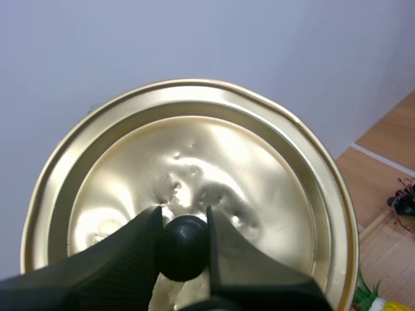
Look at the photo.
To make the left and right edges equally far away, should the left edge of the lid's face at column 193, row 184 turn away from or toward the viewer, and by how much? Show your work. Normal (right, down, forward): x=-0.06, y=-0.14, z=-0.99
Result: Turn it 7° toward the viewer.
